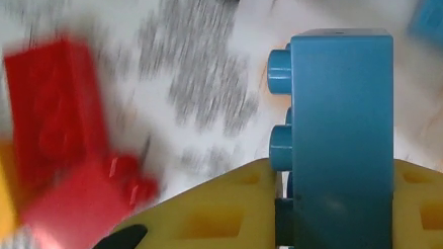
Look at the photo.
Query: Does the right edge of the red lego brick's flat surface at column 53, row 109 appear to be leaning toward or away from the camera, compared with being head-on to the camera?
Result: Toward.
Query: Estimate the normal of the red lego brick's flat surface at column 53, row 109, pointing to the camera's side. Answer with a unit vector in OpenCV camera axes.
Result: (-0.19, 0.01, -0.98)
